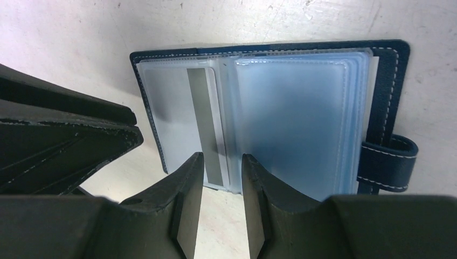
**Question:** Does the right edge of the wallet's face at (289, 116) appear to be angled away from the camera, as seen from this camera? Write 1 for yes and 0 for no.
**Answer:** 0

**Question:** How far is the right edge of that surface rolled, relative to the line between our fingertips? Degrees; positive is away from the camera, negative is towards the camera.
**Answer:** -32

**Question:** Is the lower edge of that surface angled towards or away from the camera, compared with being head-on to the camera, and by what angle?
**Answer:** 21 deg away from the camera

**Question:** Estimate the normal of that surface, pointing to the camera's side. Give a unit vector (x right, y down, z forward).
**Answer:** x=-0.53, y=0.38, z=-0.76

